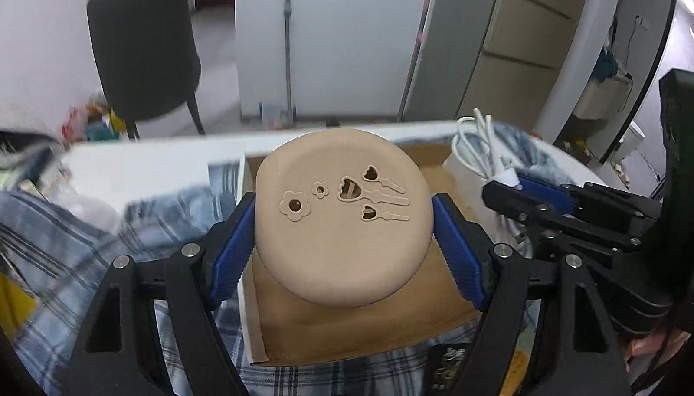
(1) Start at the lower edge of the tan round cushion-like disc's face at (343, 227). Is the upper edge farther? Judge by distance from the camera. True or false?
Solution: true
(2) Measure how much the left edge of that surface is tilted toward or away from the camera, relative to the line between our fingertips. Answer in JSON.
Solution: {"direction": "toward", "degrees": 1}
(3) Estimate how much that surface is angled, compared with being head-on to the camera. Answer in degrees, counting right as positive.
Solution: 1
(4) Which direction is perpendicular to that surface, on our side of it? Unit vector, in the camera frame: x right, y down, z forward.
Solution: x=0.03, y=-0.29, z=-0.96
